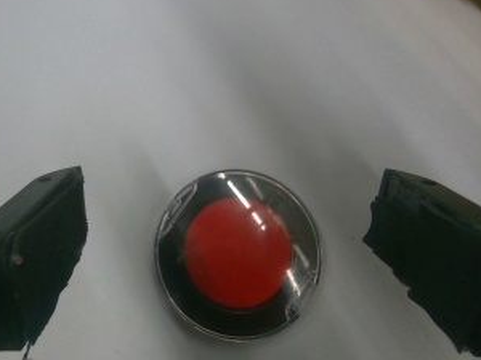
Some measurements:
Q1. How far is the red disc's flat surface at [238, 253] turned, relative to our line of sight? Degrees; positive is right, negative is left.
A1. 7

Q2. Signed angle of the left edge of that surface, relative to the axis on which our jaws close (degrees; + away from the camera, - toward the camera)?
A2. 1

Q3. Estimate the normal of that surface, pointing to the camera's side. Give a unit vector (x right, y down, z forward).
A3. [0.12, -0.23, -0.97]

